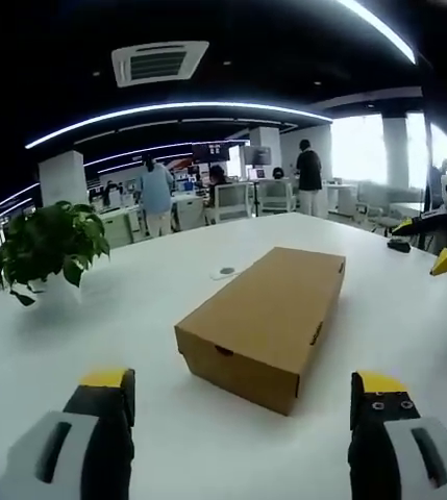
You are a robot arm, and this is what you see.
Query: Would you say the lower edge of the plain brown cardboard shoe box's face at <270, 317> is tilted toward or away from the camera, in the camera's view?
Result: toward
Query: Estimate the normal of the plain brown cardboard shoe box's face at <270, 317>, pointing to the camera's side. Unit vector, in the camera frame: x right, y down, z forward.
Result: (-0.11, -0.94, -0.33)
